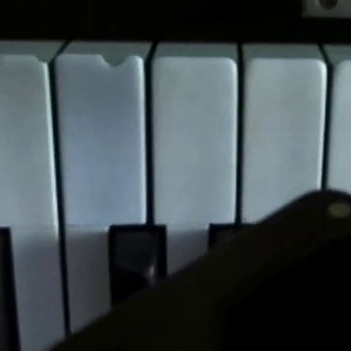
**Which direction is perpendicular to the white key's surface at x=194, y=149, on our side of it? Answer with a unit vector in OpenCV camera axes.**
x=-0.05, y=0.41, z=-0.91

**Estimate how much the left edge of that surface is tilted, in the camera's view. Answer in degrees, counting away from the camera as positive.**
2

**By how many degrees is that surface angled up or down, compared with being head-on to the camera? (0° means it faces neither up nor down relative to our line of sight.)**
down by 22 degrees

